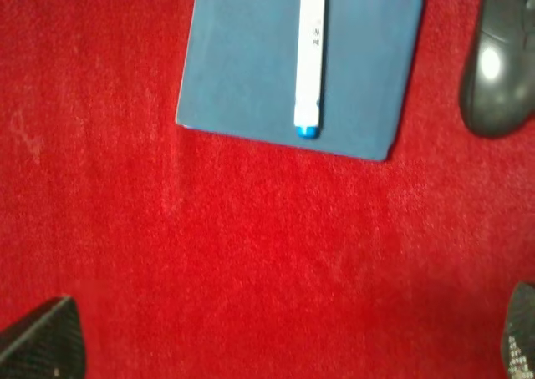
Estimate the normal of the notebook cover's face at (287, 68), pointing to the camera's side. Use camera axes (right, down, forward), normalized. x=-0.03, y=0.05, z=-1.00
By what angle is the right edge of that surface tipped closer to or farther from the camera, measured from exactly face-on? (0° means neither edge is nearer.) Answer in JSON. {"direction": "none", "degrees": 0}
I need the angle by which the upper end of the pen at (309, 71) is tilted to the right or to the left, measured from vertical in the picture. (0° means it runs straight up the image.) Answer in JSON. {"direction": "right", "degrees": 3}
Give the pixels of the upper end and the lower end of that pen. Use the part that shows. (313, 0) and (305, 138)
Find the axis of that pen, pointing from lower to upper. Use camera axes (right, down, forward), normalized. x=0.05, y=-1.00, z=-0.06
